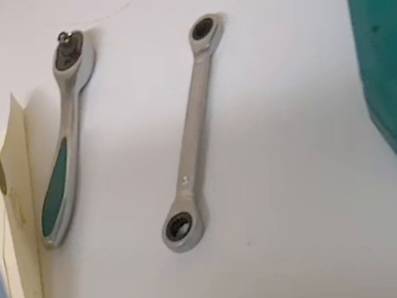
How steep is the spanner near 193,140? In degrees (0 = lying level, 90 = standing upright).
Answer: 0°.
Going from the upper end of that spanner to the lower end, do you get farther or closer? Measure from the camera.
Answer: Closer.
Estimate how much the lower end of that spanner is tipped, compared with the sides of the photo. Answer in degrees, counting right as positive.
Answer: -6
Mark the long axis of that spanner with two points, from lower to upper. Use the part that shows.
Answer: 180,252 and 206,14
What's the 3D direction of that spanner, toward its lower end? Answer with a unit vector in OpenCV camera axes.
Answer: (-0.06, 0.79, -0.61)
